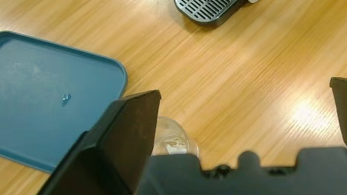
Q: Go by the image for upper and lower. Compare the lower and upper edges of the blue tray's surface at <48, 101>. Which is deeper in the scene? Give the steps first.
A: Normal (right, down, forward): (-0.24, -0.31, -0.92)
Result: upper
